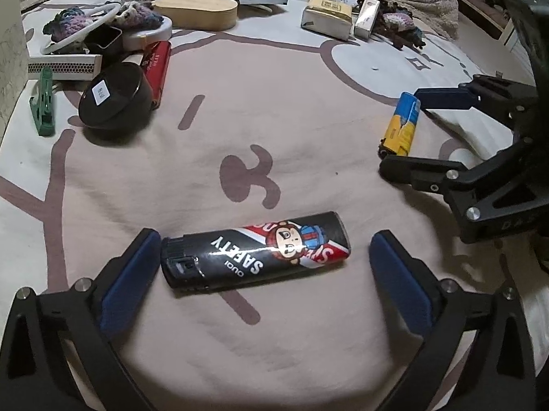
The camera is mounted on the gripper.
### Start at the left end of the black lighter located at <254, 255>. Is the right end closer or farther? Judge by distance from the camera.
Farther

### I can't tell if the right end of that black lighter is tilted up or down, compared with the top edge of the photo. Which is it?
Up

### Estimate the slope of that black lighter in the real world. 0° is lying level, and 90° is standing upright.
1 degree

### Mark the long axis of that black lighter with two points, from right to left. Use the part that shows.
<347, 234> and <161, 267>

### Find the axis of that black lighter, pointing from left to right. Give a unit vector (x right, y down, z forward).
x=0.96, y=-0.16, z=0.24

